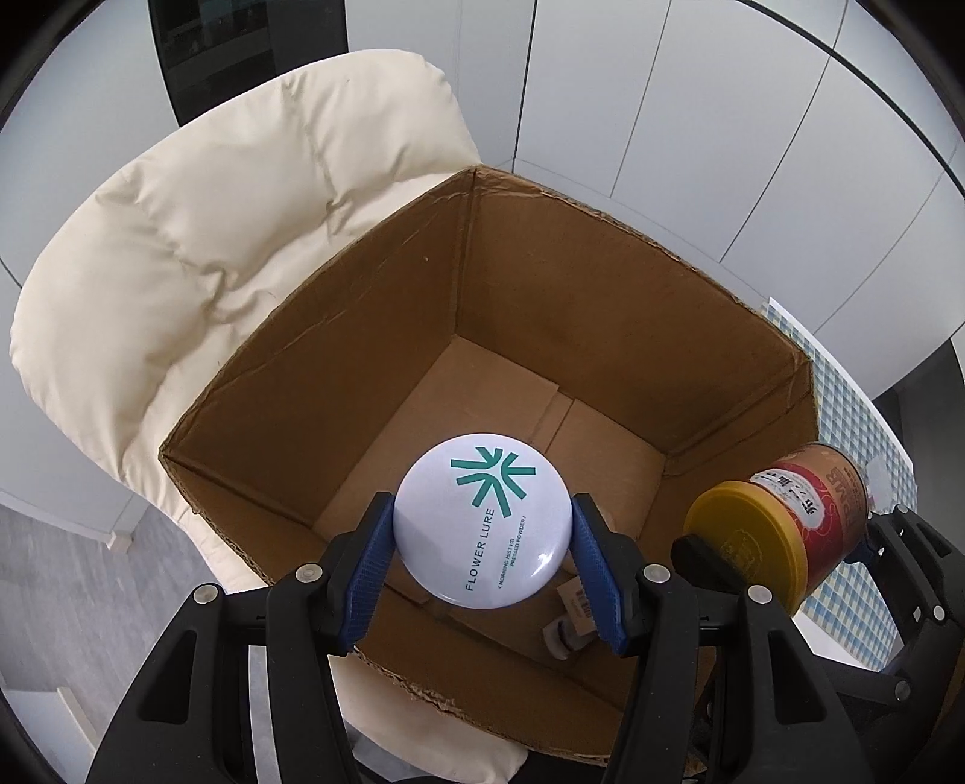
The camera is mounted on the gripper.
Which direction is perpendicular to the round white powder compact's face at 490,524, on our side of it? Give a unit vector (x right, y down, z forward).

[0.01, -0.49, -0.87]

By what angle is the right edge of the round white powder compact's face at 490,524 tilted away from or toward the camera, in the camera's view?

Away by 2°

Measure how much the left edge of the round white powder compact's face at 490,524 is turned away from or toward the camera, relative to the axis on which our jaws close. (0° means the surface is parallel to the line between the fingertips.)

0°

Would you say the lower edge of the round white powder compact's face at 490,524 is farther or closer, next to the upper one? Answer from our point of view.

Closer

